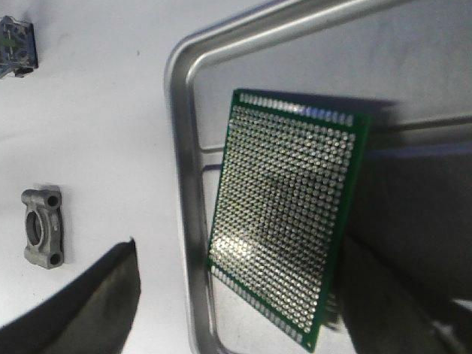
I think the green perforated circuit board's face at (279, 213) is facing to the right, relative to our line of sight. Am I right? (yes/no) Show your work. Normal (right, down, forward): x=-0.72, y=0.03, z=-0.70
Result: No.
